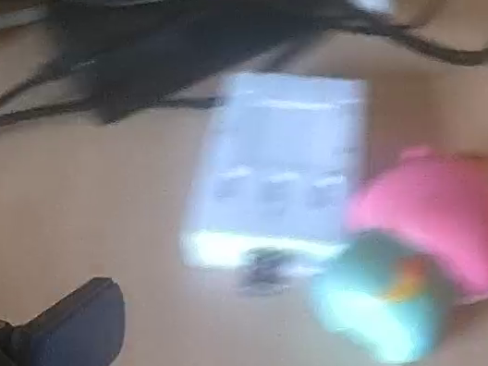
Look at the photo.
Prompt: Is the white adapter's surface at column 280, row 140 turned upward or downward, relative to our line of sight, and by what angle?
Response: Up by 43 deg.

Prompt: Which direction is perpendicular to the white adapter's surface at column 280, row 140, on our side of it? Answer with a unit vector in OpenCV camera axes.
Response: x=-0.06, y=-0.64, z=-0.77

